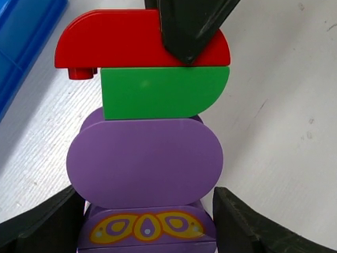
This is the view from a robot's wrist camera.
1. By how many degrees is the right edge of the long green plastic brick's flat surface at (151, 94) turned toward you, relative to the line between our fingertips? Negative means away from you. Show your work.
Normal (right, down, forward): x=0.11, y=0.35, z=-0.93
Line between the fingertips: x=1.00, y=0.00, z=0.02
Result: -5
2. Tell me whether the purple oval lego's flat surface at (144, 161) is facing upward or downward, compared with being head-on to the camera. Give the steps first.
Normal (right, down, forward): x=0.13, y=0.30, z=-0.95
Result: Downward
